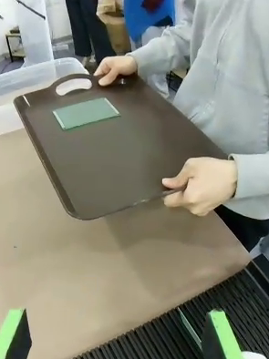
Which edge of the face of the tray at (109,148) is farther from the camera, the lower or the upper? Upper
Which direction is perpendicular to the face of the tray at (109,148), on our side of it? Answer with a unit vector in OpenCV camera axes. [0.03, -0.70, -0.71]
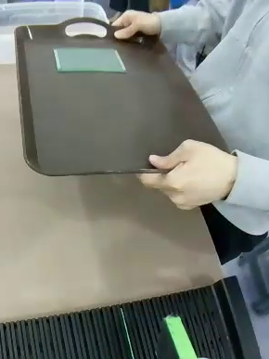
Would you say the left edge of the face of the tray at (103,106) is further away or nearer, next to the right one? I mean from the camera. Nearer
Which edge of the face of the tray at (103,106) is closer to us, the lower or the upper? Lower
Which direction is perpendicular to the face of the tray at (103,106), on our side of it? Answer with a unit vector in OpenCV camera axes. [0.21, -0.60, -0.77]
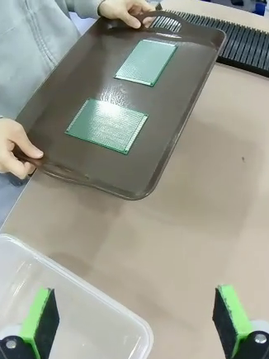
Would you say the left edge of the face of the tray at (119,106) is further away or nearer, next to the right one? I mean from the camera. Further away
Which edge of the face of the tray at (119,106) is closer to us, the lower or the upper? Lower
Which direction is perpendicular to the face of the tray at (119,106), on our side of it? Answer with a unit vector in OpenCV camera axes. [-0.20, -0.42, -0.88]
